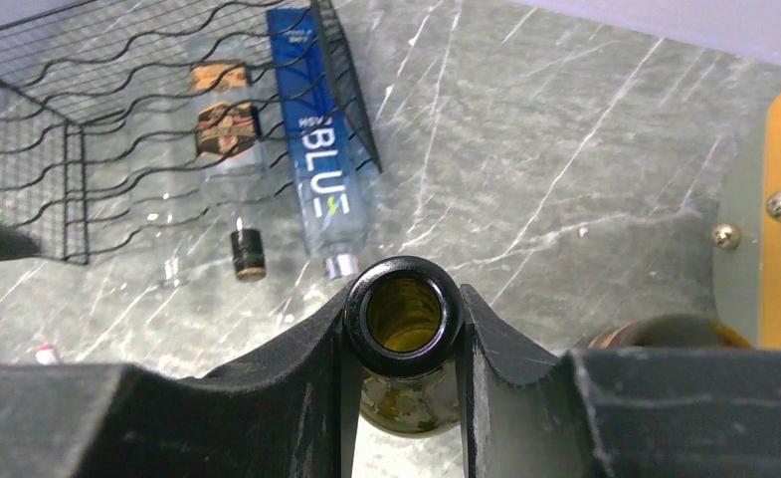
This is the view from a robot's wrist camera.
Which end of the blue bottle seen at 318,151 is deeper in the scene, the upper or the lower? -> The upper end.
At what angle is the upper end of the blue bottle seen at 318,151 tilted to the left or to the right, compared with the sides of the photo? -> 12 deg to the left.
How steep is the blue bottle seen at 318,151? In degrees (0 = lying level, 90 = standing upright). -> 1 deg.
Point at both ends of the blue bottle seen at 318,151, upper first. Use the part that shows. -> 287,8 and 345,276
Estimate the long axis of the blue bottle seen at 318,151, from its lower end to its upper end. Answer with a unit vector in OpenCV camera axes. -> [-0.24, -0.92, 0.30]
